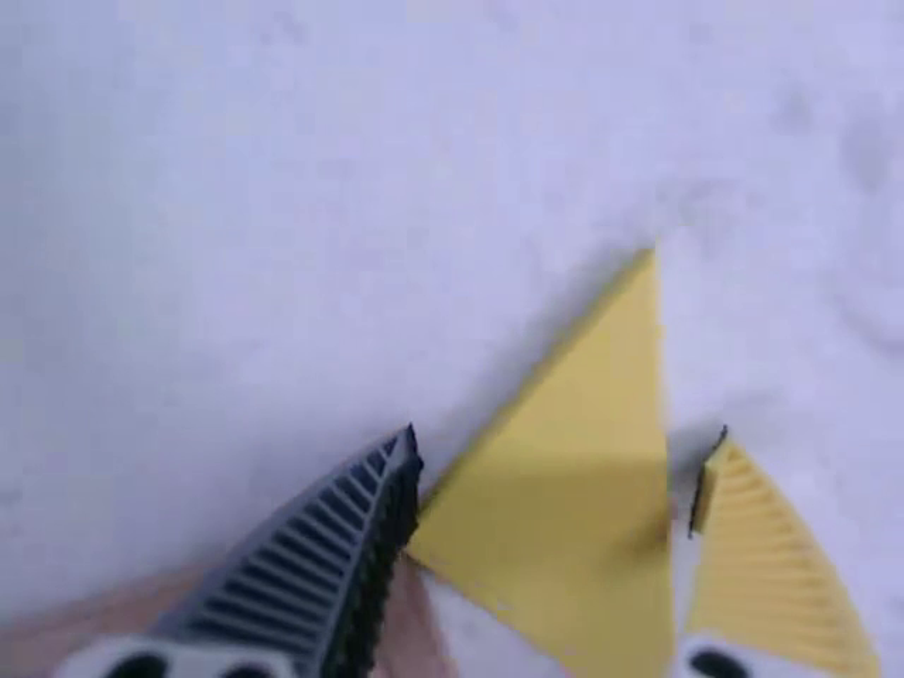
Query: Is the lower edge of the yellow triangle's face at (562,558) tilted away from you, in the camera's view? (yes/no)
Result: yes
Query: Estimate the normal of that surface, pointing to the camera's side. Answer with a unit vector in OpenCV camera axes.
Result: (-0.07, 0.30, -0.95)
